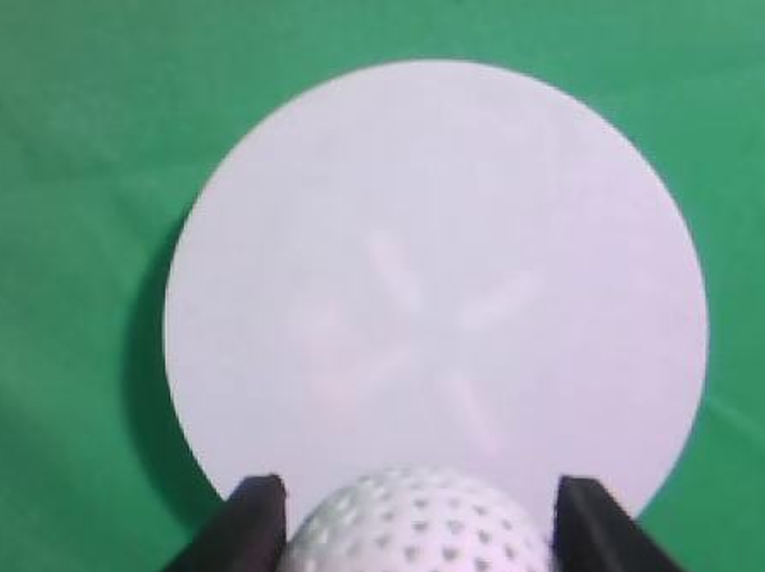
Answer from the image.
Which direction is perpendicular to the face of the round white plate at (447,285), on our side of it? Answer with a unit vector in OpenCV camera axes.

(-0.12, 0.05, -0.99)

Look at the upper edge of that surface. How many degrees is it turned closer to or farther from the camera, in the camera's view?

Closer to the camera by 3 degrees.

